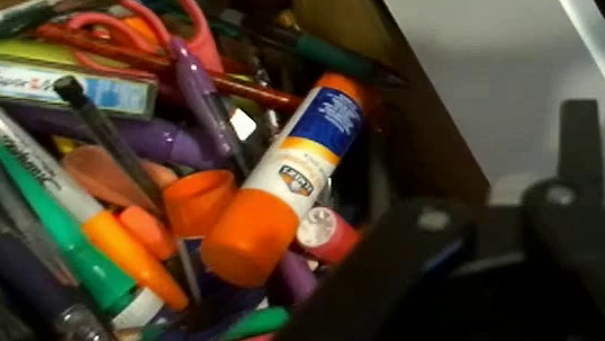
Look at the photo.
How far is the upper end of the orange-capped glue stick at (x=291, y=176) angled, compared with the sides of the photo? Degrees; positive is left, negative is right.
-33
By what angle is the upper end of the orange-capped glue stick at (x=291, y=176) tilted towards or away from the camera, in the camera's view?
32° away from the camera
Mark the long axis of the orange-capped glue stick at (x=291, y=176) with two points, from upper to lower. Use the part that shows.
(x=353, y=80) and (x=224, y=279)
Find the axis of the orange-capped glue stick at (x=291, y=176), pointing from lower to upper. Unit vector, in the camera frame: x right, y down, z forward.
[0.44, -0.72, 0.54]
